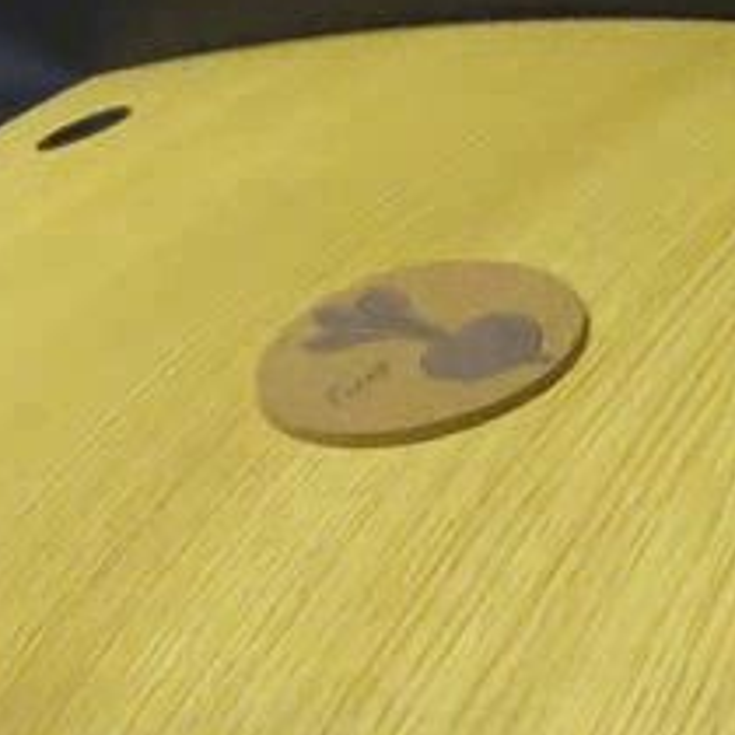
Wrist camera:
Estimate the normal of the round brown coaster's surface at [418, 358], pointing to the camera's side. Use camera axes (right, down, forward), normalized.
[-0.26, -0.81, -0.52]
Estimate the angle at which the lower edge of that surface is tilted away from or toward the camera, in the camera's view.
57° toward the camera.
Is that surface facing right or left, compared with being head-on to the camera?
Left.
